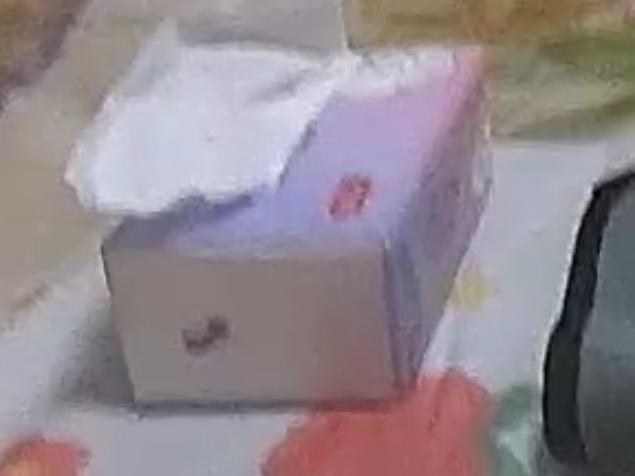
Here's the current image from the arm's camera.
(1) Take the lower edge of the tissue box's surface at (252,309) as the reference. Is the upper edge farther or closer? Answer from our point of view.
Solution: closer
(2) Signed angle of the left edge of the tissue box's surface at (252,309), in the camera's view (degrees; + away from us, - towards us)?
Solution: 19
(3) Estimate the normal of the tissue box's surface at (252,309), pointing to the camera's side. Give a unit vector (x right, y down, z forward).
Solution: x=-0.26, y=0.41, z=-0.87
